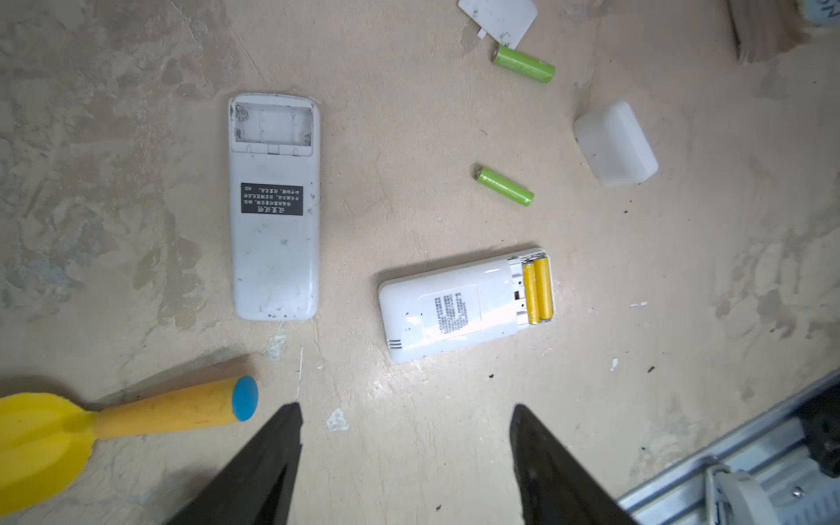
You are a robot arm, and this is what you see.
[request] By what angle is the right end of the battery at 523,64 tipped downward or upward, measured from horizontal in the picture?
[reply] Down by 21 degrees.
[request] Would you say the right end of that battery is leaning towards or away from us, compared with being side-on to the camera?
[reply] Away.
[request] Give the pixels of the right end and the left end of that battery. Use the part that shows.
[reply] 553,76 and 494,53
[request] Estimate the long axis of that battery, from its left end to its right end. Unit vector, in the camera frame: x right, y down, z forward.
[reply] x=0.95, y=0.25, z=0.18
